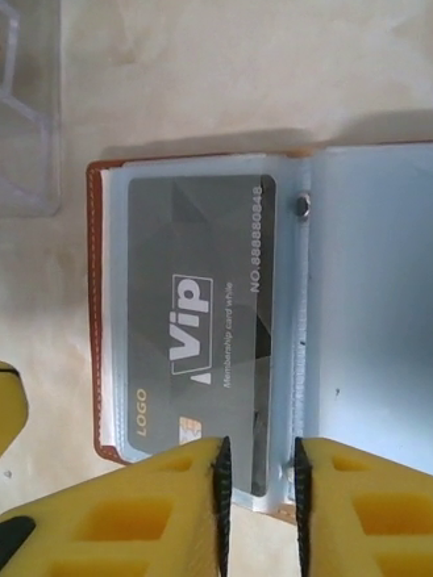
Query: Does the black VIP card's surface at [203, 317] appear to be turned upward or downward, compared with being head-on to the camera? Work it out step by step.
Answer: Normal (right, down, forward): (-0.60, 0.09, -0.79)
Result: down
